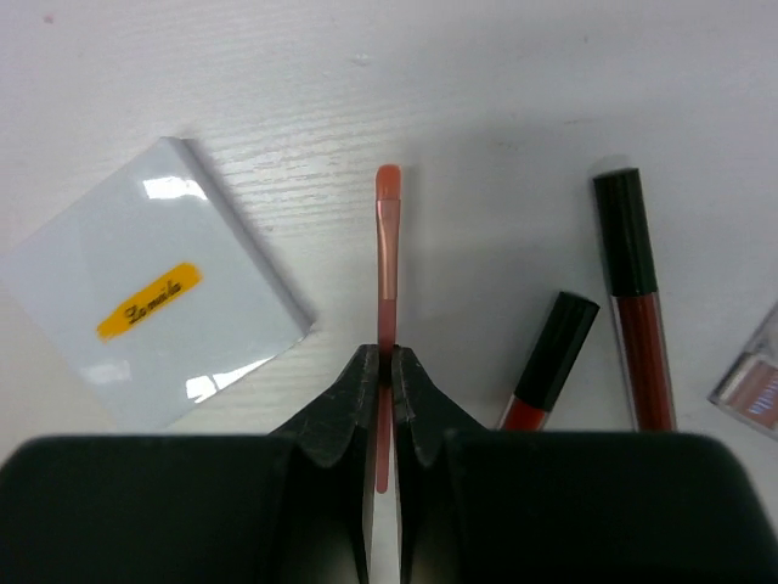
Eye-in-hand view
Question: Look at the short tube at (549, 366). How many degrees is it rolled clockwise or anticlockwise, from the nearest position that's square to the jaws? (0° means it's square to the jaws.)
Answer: clockwise by 26 degrees

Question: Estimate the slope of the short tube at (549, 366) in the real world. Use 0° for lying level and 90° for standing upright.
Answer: 1 degree

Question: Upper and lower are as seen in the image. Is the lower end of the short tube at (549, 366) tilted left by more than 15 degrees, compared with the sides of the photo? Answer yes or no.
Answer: yes

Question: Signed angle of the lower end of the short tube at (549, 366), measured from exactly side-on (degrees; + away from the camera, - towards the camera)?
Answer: 12

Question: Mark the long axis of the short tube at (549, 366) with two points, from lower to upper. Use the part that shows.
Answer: (517, 436) and (581, 296)

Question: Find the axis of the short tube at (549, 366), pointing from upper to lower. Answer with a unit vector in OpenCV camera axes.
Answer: [-0.35, 0.92, 0.19]

